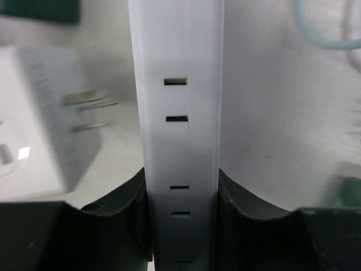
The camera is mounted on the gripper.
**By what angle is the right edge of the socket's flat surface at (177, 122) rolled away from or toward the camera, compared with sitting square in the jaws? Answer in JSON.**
{"direction": "away", "degrees": 2}

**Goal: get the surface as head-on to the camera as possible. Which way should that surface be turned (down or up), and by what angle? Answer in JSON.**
{"turn": "up", "degrees": 15}

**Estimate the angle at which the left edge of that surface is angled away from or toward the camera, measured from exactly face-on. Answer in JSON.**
{"direction": "none", "degrees": 0}

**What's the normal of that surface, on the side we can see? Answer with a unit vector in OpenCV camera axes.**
[0.01, 0.31, -0.95]

